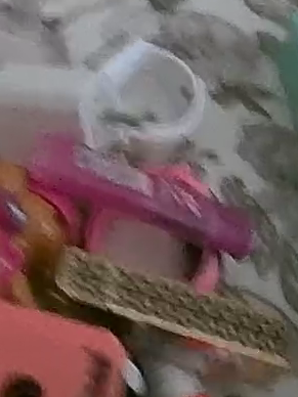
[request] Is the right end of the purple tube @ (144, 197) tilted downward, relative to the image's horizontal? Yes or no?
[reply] Yes
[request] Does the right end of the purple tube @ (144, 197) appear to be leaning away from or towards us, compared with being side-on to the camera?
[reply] Away from us
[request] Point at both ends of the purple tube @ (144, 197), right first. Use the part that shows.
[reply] (254, 243) and (32, 155)
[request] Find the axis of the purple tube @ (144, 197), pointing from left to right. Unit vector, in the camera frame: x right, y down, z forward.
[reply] x=0.91, y=0.35, z=0.24
